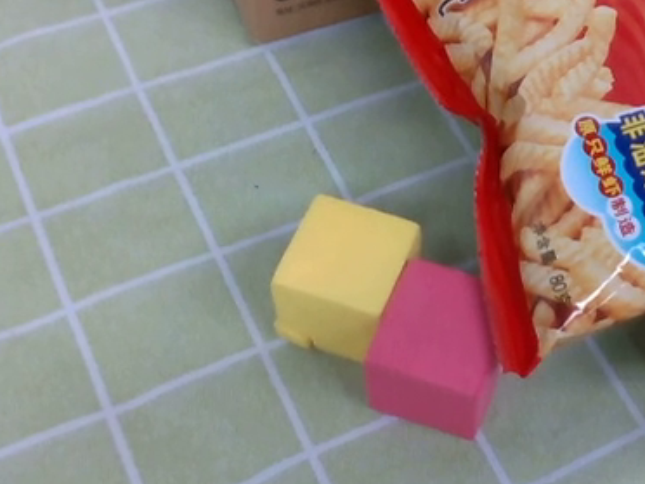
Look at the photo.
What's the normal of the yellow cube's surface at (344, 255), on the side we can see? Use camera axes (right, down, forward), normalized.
[-0.09, -0.53, -0.84]
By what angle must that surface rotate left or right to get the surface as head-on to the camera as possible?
turn it 5 degrees right
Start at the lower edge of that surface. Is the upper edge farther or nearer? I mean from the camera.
farther
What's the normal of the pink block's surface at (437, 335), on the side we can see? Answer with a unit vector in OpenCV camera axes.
[-0.12, -0.52, -0.85]
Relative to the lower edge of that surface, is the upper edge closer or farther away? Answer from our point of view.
farther away
